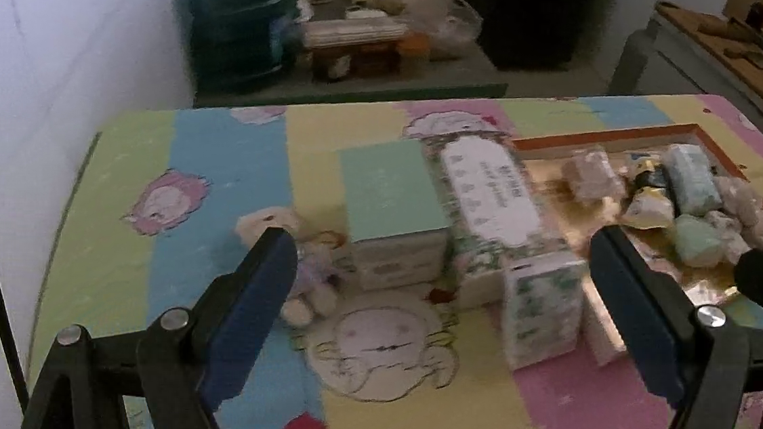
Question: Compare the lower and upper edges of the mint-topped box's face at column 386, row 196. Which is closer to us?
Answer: the lower edge

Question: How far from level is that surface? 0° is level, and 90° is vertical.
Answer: 3°

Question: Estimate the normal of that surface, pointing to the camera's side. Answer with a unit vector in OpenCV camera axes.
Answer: (-0.01, -0.63, -0.78)

